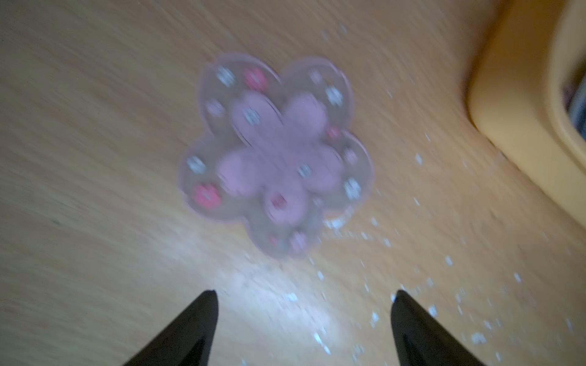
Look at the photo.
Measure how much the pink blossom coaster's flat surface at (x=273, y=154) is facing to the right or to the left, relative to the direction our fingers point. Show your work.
Normal (right, down, forward): [0.19, 0.08, -0.98]
Fingers: [0.01, -0.45, 0.89]
Result: 12 deg right
